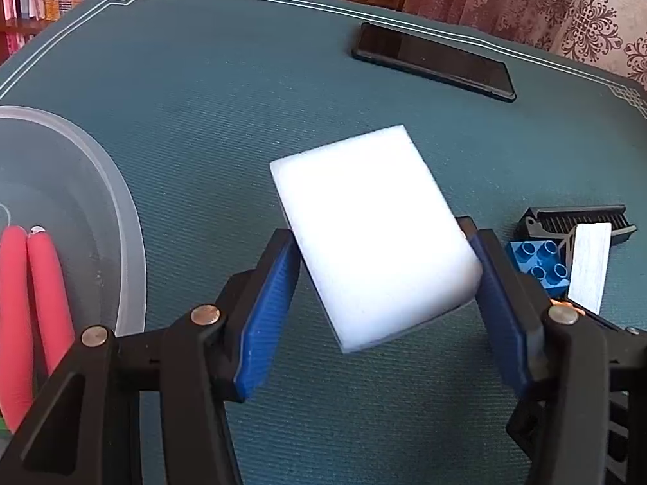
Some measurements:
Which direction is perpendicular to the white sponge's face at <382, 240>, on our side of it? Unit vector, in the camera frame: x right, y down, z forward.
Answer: (-0.08, -0.28, -0.96)
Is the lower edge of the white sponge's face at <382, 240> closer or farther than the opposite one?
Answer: Closer
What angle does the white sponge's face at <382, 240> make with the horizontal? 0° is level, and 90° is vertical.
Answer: 23 degrees
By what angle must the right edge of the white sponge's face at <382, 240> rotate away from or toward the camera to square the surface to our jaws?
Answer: Turn it toward the camera by 2 degrees
